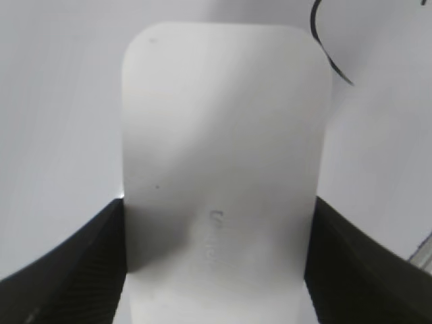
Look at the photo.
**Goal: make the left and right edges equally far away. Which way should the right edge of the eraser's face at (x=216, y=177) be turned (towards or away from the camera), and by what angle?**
Turn it away from the camera by 4°

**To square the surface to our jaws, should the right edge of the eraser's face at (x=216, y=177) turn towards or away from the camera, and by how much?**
Turn it away from the camera by 5°

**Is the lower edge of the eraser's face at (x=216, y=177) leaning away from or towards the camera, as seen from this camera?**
Away

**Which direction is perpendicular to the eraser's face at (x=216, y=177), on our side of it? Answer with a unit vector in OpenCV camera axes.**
x=-0.06, y=0.26, z=-0.96

